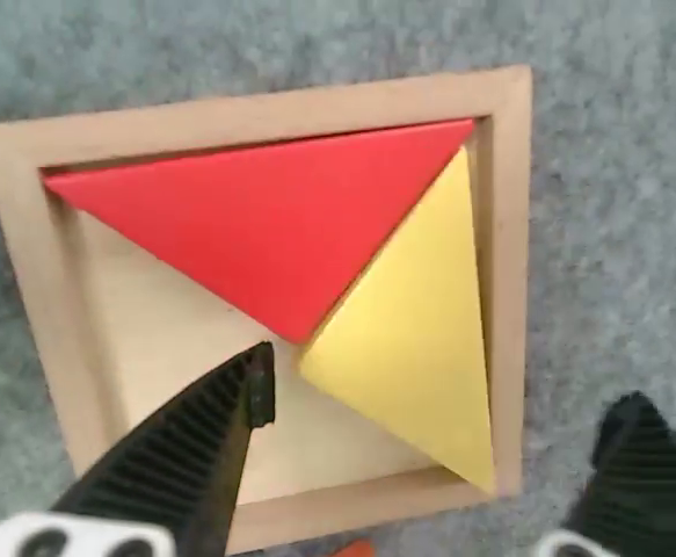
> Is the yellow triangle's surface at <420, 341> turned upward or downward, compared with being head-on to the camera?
downward
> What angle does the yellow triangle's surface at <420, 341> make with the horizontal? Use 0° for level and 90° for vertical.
1 deg
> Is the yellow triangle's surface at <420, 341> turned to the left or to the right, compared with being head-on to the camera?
to the right
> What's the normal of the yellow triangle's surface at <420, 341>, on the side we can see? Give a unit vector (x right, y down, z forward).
(0.21, 0.30, -0.93)
